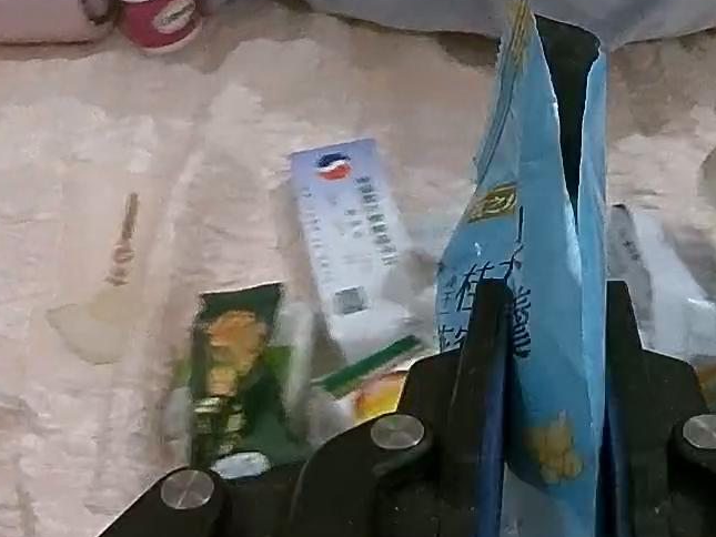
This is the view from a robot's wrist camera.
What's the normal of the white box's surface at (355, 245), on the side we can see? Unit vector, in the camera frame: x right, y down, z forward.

(-0.12, -0.52, -0.84)

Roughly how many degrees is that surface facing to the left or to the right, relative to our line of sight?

Left by 9 degrees.

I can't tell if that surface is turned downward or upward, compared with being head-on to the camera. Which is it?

Up.

